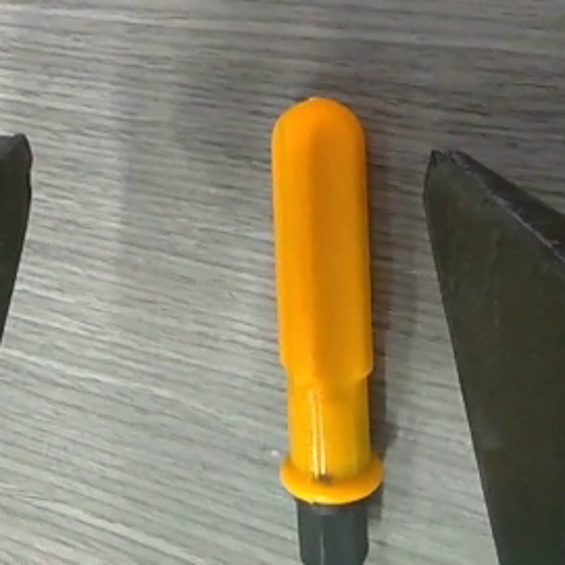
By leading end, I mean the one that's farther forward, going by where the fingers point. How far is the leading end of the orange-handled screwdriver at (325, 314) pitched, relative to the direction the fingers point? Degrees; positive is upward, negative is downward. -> 42
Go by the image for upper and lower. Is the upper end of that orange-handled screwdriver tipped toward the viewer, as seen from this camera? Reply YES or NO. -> YES
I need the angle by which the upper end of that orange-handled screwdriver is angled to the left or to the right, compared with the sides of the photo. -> to the left by 2°
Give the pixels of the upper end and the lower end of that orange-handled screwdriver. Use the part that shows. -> (317, 98) and (333, 564)
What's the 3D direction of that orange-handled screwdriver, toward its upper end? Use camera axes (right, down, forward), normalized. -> (-0.03, -0.96, -0.29)
